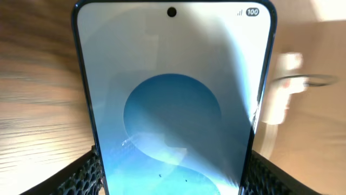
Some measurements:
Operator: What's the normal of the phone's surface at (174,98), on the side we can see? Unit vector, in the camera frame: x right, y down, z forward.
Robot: (-0.02, 0.34, -0.94)
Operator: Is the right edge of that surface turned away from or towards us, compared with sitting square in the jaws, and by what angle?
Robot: Towards us by 1°
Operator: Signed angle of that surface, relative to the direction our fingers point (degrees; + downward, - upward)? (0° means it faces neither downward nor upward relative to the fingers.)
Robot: -6
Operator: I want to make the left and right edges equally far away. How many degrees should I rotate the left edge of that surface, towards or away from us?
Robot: Turn it towards us by 1°
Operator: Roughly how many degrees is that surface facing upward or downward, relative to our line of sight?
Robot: Downward by 20°
